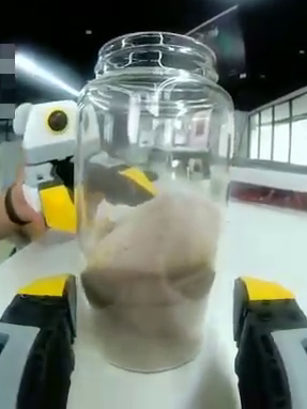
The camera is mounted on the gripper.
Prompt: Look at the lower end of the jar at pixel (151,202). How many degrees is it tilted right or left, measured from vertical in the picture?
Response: Left by 3°

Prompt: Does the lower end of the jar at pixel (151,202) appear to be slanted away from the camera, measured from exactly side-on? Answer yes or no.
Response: Yes

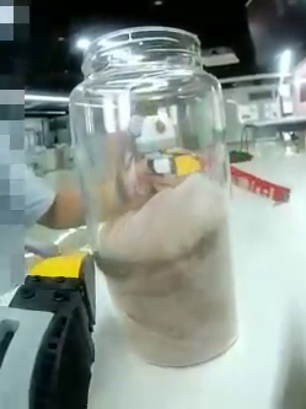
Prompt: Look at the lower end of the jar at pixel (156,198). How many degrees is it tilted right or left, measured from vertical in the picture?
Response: Right by 7°

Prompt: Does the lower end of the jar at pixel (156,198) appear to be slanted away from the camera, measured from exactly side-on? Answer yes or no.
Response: Yes

